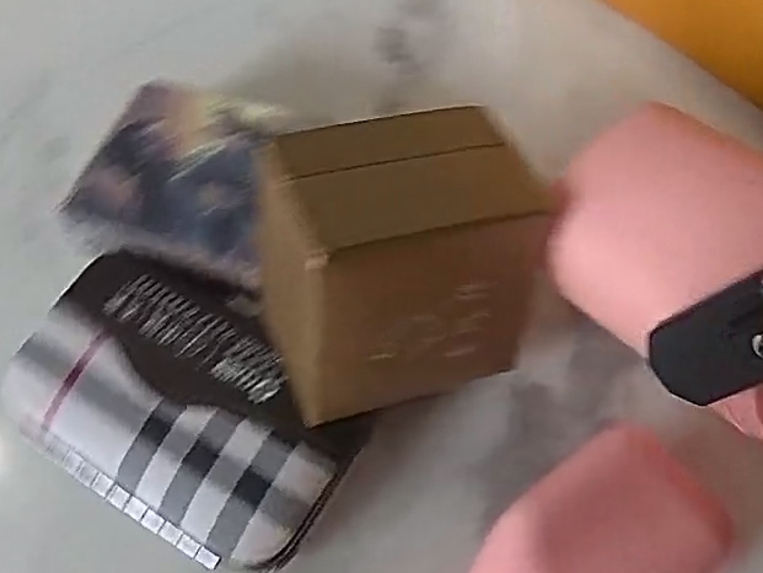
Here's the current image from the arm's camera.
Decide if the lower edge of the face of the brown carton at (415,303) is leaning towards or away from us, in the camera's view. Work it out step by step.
Normal (right, down, forward): (0.27, 0.66, -0.71)
Result: Away
